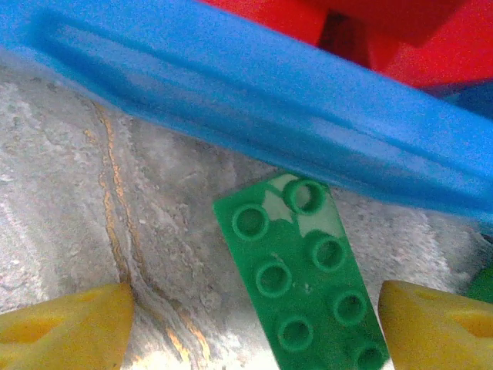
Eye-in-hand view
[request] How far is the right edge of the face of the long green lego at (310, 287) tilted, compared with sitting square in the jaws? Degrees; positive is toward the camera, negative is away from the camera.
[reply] -6
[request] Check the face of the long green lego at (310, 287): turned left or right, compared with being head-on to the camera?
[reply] right
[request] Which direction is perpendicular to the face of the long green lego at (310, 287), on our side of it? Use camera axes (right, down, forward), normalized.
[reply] x=0.08, y=0.02, z=-1.00
